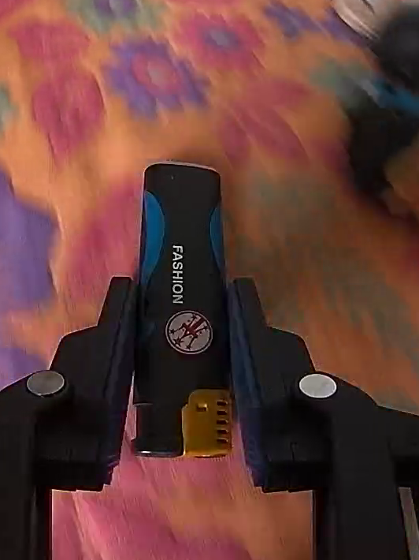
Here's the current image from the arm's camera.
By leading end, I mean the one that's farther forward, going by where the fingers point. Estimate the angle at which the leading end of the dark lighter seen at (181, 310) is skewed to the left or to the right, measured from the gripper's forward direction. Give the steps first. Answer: Ends: upper (181, 162); lower (180, 457)
Axis, lower to upper (right, down, forward): x=-0.03, y=-0.87, z=0.50
Fingers: x=-0.07, y=-0.48, z=0.88
Result: To the right by 1 deg
